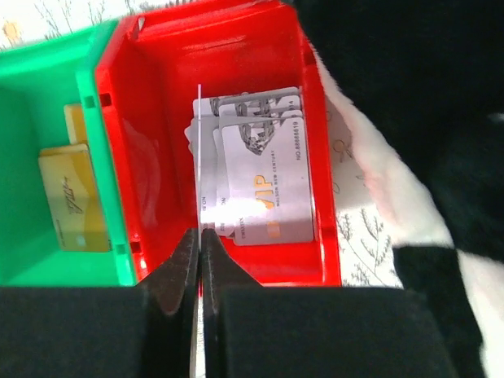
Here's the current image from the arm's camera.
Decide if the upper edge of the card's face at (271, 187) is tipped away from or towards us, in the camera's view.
Towards
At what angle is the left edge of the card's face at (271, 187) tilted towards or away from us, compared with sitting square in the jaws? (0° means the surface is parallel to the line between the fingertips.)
Away by 12 degrees
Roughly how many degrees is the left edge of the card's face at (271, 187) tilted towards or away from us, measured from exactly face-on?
Away by 2 degrees
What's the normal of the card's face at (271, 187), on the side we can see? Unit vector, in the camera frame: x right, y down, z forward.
[-0.09, 0.22, -0.97]
